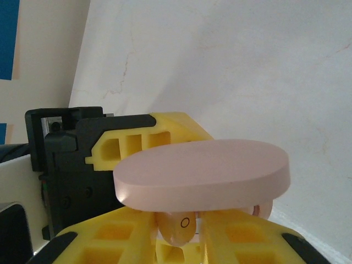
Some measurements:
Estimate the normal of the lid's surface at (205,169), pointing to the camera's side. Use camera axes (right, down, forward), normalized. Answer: [-0.11, -0.96, -0.25]
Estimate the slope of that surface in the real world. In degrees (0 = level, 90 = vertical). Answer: 78 degrees.
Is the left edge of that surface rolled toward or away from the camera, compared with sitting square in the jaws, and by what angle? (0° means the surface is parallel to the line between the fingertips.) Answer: Away by 7 degrees.
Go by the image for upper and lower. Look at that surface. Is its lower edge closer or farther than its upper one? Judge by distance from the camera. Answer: Closer.
